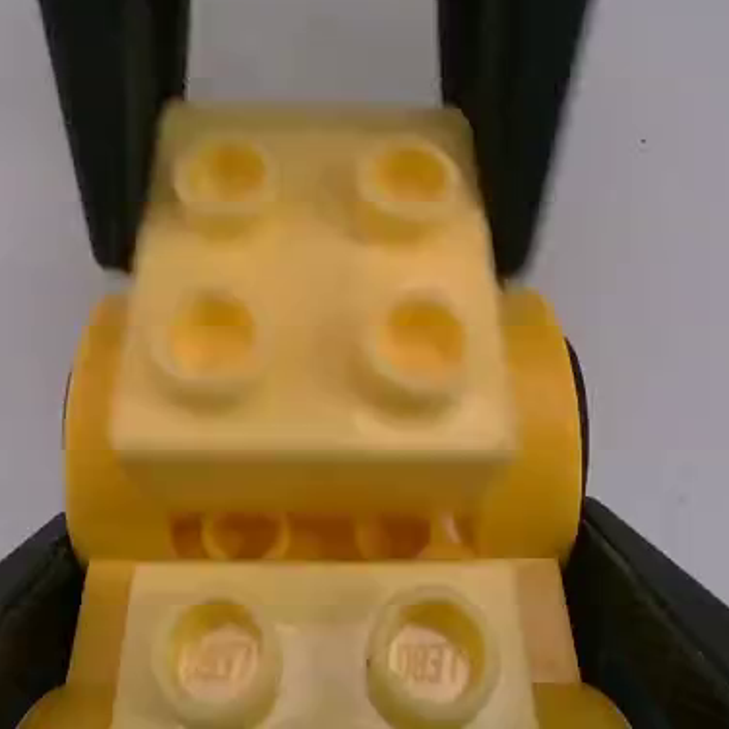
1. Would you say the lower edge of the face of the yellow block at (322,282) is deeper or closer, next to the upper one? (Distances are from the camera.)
Closer.
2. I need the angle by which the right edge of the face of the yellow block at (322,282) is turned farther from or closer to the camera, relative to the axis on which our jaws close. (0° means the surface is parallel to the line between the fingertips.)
1 degree farther.
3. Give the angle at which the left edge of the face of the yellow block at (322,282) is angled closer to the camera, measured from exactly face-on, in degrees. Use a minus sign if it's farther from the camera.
1
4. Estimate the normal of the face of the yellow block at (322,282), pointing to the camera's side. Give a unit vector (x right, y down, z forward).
[0.06, -0.42, -0.91]
